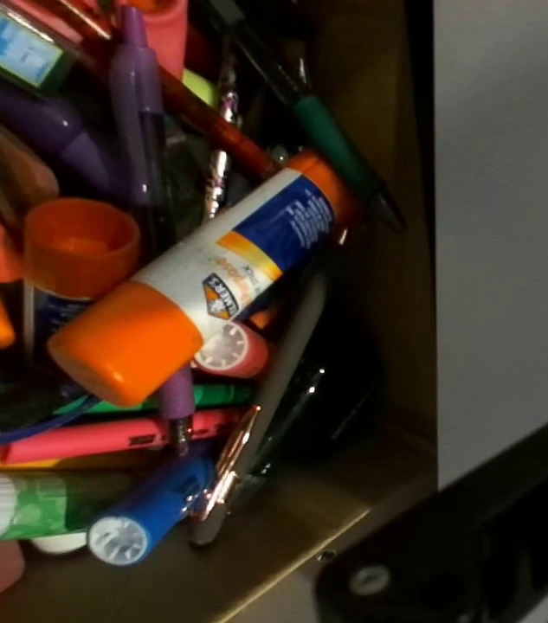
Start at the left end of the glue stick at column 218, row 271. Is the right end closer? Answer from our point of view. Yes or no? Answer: no
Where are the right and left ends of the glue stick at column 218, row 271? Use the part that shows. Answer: column 335, row 172 and column 82, row 385
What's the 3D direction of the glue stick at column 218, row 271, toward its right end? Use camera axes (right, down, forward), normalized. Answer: x=0.64, y=-0.67, z=0.38
